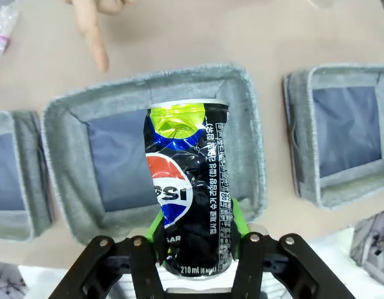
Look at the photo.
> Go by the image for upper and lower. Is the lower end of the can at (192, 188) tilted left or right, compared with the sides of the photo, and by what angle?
right by 6°
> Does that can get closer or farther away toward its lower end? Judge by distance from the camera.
farther away
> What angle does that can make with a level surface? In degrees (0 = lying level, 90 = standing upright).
1°
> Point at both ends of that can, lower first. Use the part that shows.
(201, 277) and (183, 100)
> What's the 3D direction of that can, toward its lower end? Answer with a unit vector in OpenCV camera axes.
[0.10, 0.99, 0.07]
